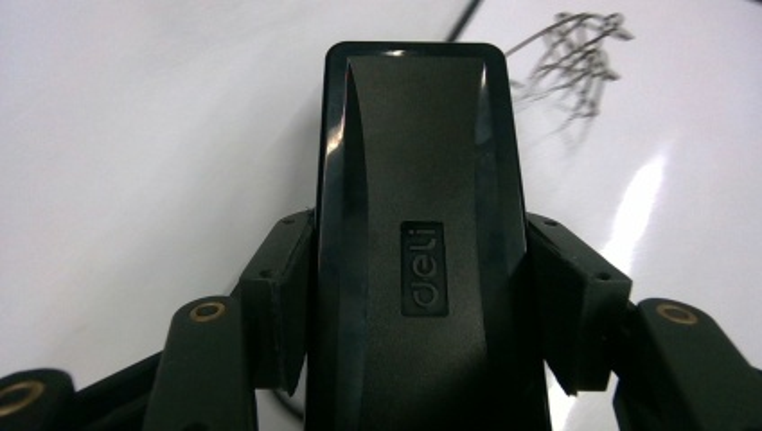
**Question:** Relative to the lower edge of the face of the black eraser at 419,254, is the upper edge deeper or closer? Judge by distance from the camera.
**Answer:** deeper

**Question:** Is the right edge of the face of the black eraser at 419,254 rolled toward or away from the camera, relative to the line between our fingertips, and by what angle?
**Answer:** 0°

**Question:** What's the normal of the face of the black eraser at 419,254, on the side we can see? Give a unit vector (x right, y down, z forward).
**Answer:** [0.00, -0.32, -0.95]

